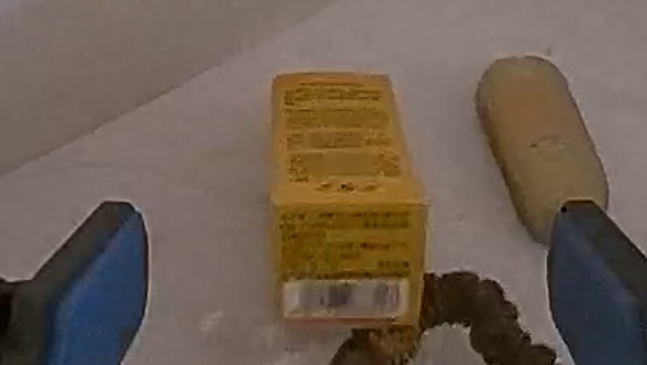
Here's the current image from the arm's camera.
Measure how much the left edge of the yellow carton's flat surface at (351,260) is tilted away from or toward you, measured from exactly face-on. 3 degrees away.
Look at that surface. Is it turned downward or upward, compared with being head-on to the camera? Down.
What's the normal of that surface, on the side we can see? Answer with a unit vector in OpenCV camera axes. [-0.06, 0.45, -0.89]
